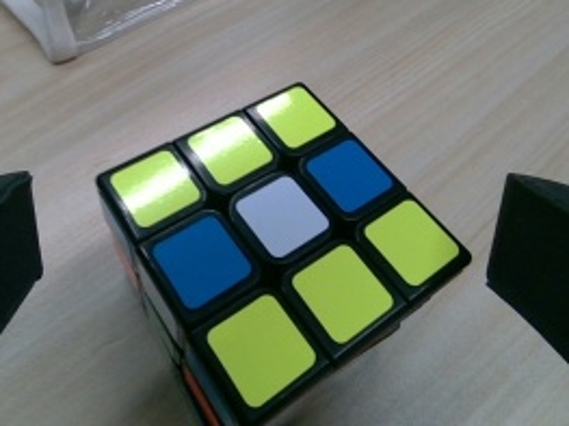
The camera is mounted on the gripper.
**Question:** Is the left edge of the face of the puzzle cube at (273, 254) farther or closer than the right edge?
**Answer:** closer

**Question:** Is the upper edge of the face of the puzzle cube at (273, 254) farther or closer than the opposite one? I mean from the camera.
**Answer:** farther

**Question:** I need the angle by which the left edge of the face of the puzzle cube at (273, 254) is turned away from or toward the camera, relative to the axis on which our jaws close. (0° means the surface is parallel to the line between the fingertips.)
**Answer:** toward by 5°

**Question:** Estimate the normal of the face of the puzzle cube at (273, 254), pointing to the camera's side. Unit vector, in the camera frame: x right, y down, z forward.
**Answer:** (0.20, -0.42, -0.89)

